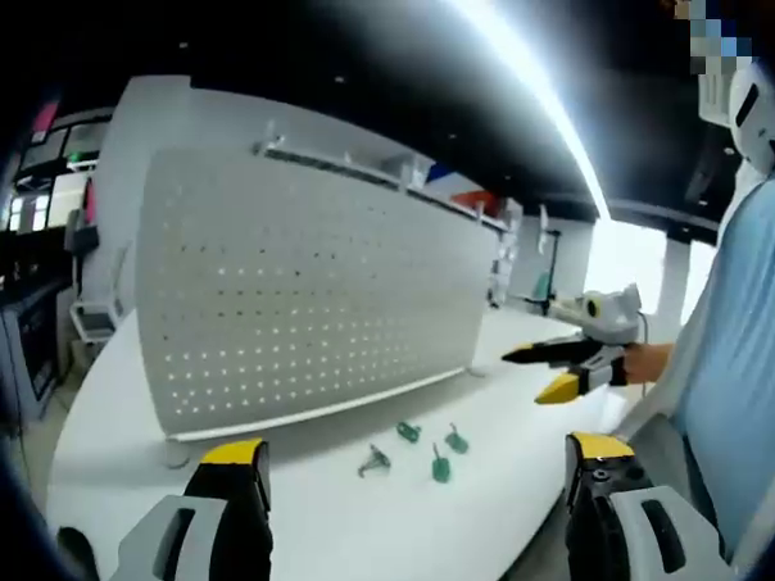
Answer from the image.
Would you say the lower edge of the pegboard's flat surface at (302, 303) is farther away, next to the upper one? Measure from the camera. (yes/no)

yes

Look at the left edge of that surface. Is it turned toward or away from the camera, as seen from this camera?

toward

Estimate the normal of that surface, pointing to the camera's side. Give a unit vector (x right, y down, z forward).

(0.63, 0.19, -0.75)

